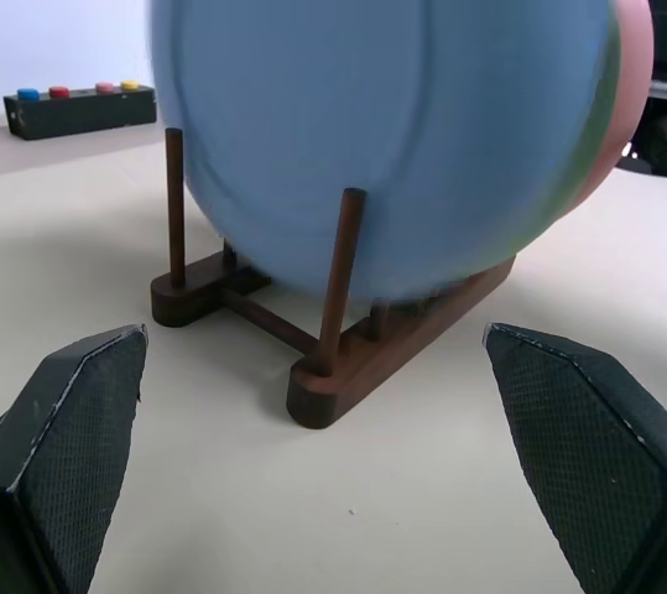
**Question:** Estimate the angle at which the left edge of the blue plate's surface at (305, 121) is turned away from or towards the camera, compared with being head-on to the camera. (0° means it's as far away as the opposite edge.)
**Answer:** 39° away

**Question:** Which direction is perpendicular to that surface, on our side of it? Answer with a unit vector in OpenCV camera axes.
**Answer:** x=-0.59, y=0.35, z=-0.73

